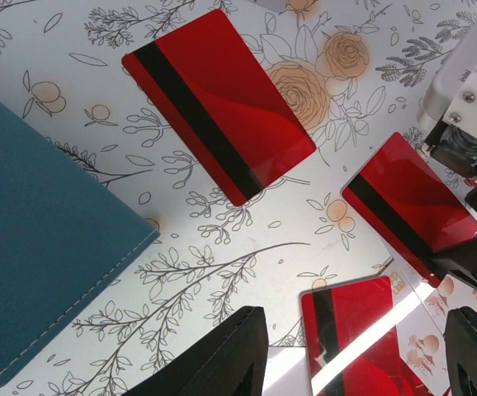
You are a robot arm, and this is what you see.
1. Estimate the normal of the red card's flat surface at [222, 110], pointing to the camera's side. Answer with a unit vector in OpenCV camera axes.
[0.09, 0.00, -1.00]
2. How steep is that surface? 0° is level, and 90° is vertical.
0 degrees
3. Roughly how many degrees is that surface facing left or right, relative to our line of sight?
Right by 3 degrees
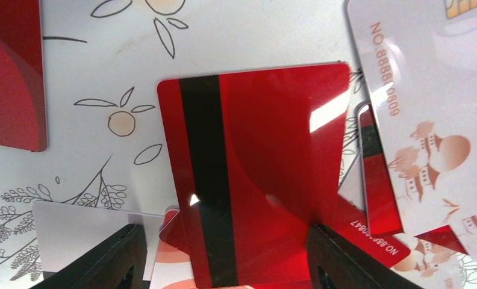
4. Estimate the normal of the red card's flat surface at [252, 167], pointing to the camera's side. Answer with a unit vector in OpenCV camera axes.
[0.09, 0.43, -0.90]
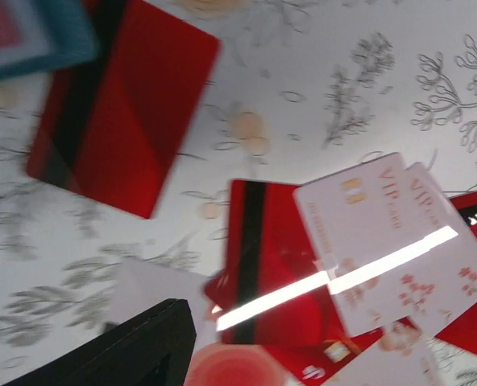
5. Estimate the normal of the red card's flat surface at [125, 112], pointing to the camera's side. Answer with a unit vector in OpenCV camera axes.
[-0.12, 0.27, -0.96]
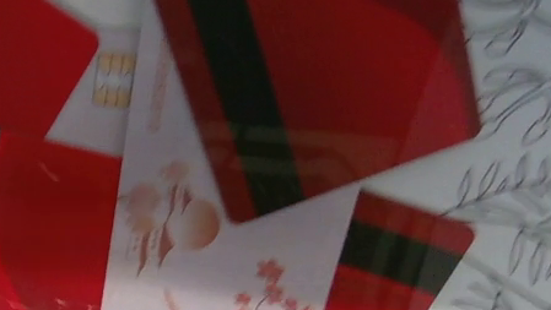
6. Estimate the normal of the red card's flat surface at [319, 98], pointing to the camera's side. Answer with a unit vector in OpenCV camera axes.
[0.21, 0.10, -0.97]
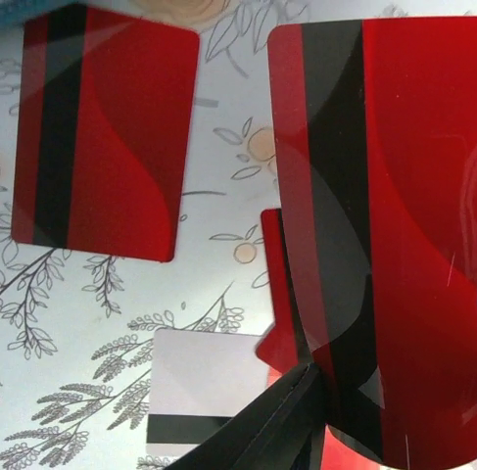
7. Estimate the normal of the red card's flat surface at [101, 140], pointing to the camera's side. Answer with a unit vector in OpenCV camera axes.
[-0.22, 0.15, -0.96]
